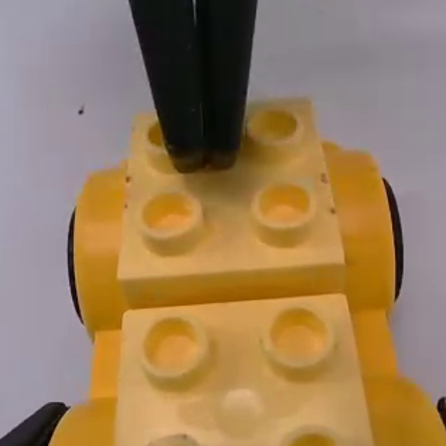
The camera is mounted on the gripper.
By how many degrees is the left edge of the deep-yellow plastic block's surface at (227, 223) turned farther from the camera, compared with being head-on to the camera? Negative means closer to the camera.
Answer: 3
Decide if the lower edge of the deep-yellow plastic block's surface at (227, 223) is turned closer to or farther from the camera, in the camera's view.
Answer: closer to the camera
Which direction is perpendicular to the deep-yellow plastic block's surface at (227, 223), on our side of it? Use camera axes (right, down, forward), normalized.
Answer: x=-0.05, y=-0.50, z=-0.86
